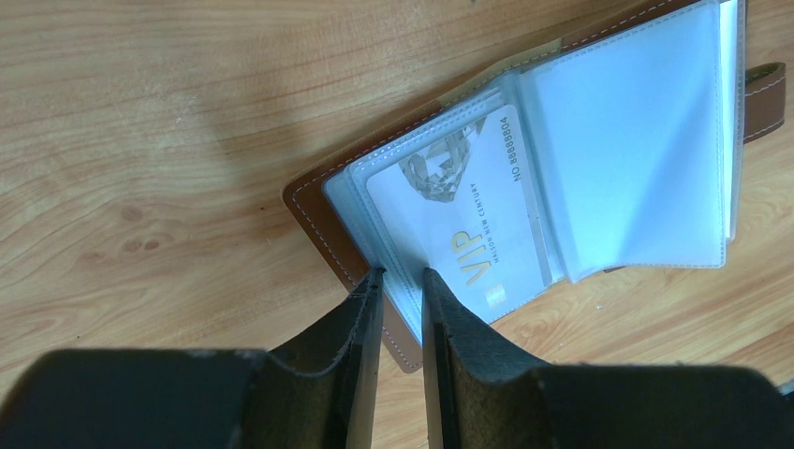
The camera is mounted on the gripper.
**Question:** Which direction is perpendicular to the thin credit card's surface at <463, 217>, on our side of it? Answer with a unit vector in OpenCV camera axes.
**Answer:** [0.27, 0.42, -0.86]

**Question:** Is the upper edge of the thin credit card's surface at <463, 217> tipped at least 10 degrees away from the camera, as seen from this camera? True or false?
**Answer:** False

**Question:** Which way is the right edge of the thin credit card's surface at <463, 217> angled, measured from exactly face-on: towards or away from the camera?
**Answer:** Away

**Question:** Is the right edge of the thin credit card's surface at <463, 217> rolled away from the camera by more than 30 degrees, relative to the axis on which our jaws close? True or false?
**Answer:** False

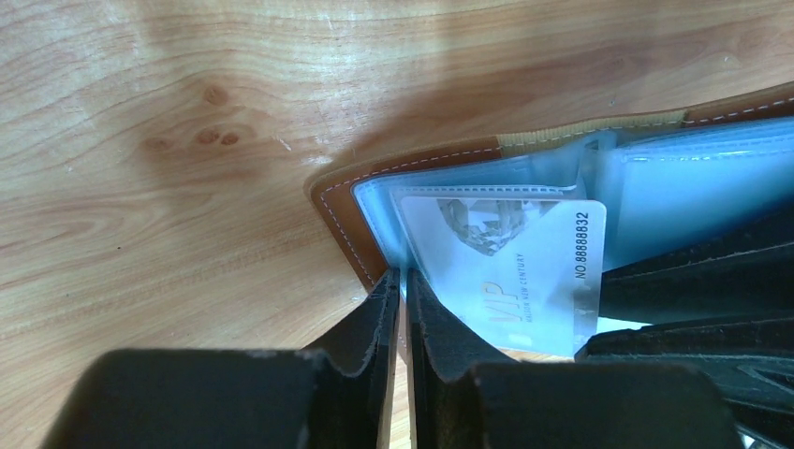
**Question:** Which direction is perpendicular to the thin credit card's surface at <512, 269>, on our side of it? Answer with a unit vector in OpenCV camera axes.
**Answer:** [-0.37, 0.56, -0.74]

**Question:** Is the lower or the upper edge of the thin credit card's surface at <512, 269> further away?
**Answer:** Lower

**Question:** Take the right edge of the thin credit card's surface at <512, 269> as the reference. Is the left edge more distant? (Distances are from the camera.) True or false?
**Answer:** True

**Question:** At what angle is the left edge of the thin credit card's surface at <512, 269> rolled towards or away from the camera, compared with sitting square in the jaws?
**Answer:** 21 degrees away

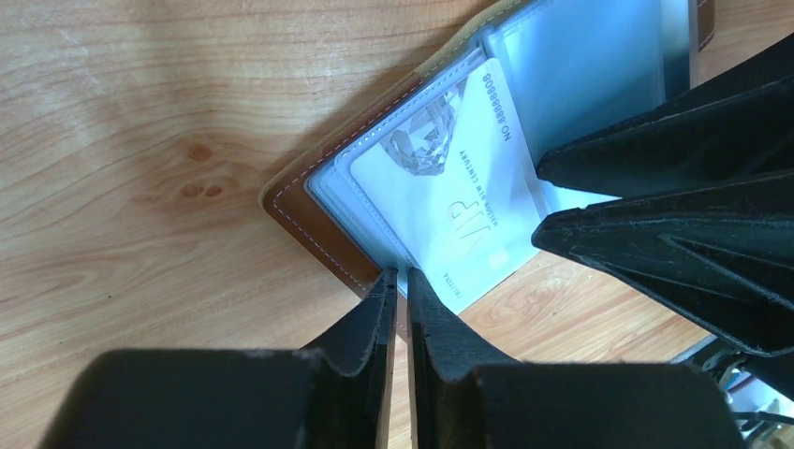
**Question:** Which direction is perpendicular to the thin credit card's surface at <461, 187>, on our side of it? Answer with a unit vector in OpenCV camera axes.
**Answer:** [0.41, 0.45, -0.79]

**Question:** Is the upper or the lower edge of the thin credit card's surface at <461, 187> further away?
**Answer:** Lower

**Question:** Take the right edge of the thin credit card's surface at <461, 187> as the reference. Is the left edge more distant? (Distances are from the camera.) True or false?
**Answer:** False

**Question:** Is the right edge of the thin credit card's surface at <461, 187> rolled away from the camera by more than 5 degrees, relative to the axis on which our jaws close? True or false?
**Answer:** True

